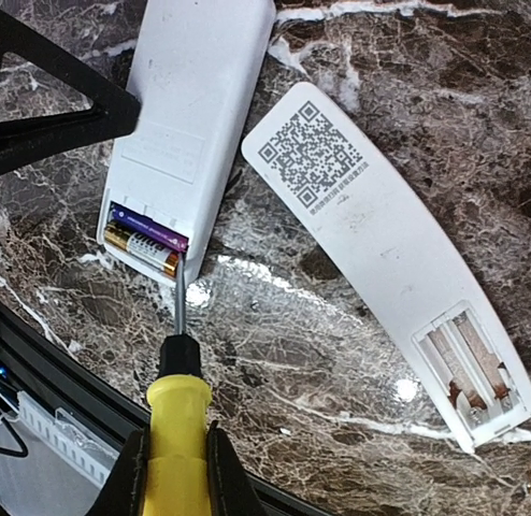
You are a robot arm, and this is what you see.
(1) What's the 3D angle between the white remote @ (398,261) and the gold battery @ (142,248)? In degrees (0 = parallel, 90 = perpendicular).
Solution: 30°
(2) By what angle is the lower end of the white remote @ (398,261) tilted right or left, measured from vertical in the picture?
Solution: right by 35°
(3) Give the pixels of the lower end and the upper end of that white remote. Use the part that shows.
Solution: (500,436) and (271,108)
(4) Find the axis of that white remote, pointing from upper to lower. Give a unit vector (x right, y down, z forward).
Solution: x=0.64, y=0.77, z=0.05
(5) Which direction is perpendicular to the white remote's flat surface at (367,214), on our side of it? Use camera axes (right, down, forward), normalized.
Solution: x=-0.32, y=0.24, z=-0.92
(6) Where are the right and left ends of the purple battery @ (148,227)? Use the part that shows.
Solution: (187,247) and (109,208)
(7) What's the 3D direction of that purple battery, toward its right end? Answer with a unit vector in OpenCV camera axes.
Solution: x=0.88, y=0.43, z=-0.20
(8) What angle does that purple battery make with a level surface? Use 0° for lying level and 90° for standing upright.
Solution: 0°
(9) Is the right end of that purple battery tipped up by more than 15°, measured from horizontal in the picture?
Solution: no
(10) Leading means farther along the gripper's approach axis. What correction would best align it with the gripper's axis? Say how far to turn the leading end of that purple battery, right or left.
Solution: turn it right by 56°
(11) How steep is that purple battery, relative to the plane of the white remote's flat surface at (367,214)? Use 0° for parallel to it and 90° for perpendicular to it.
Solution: 1°
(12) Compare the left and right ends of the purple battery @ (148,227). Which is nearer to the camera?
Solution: right
